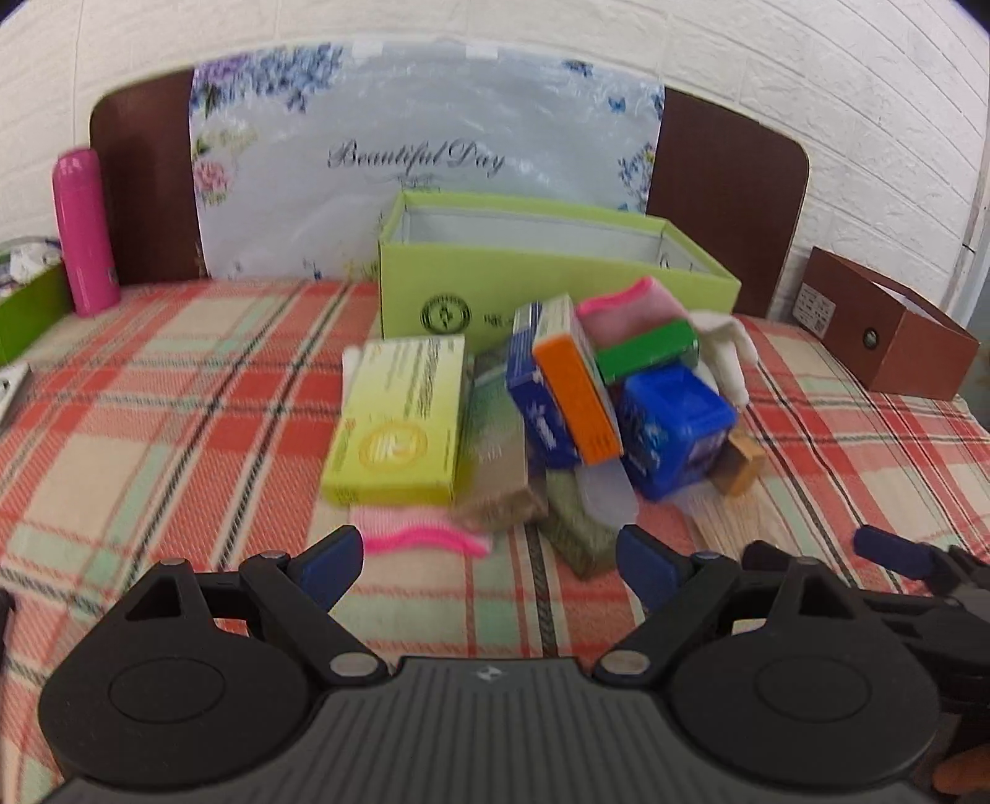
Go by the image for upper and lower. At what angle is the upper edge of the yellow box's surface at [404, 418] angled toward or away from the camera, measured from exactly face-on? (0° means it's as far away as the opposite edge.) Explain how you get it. Normal (right, down, forward): [-0.05, -0.73, -0.68]
Result: away from the camera by 46 deg
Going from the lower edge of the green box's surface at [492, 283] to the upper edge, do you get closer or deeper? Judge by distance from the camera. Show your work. Normal (right, down, forward): [0.07, 0.63, -0.77]
Result: closer
